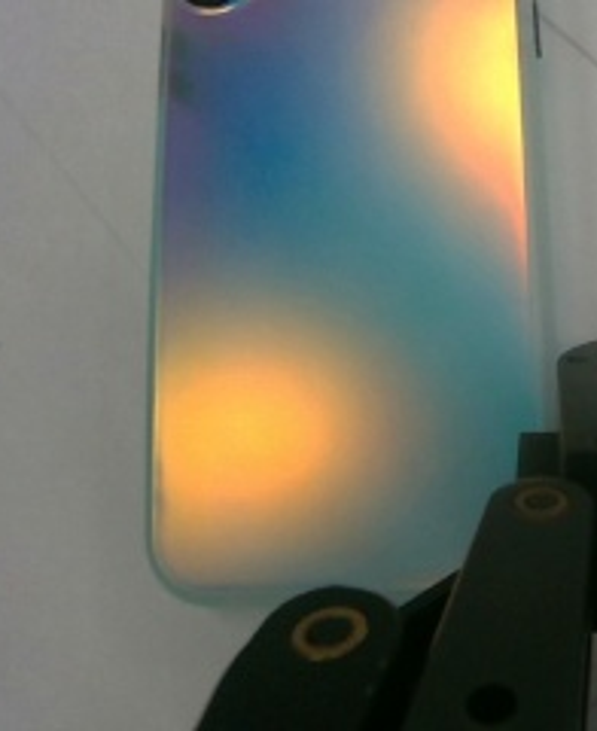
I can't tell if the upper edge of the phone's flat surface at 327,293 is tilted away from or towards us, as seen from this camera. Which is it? Away from us
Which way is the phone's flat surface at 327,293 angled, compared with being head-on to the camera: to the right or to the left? To the left
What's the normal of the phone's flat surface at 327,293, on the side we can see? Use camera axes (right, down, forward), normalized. (-0.50, -0.11, -0.86)
